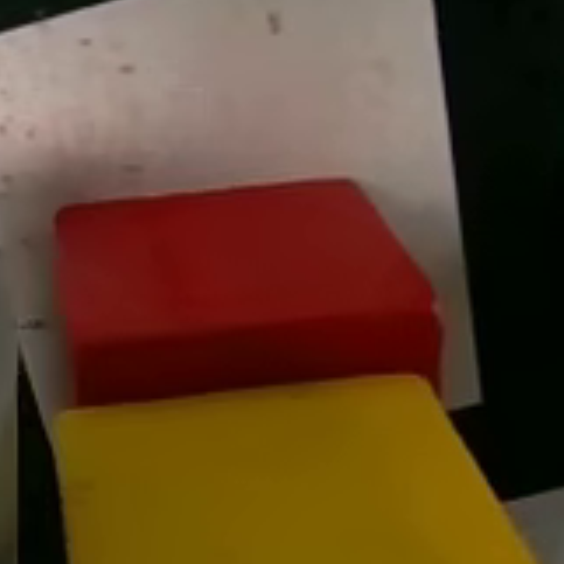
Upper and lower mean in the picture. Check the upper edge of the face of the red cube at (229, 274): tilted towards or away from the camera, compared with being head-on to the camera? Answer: away
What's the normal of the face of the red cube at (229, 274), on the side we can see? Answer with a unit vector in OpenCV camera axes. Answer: x=-0.02, y=-0.89, z=-0.45
